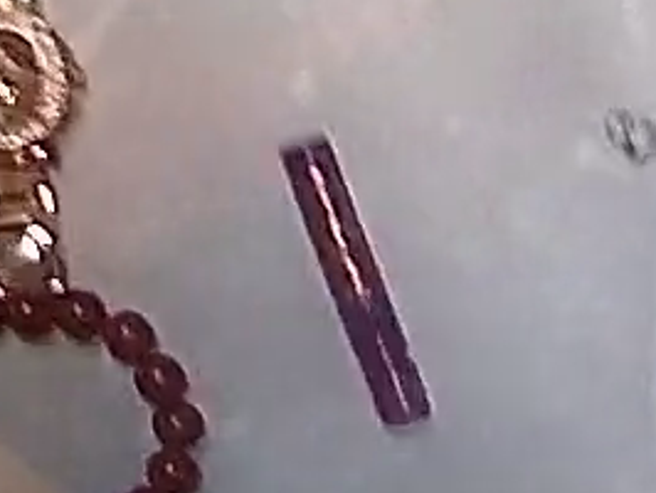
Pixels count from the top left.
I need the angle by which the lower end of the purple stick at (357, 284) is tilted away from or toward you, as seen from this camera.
Away by 4°.
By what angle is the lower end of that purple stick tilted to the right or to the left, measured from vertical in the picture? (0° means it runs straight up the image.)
Right by 21°.
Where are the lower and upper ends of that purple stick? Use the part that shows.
(414, 427) and (302, 139)
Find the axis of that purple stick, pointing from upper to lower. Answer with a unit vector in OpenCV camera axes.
[0.33, 0.94, 0.03]
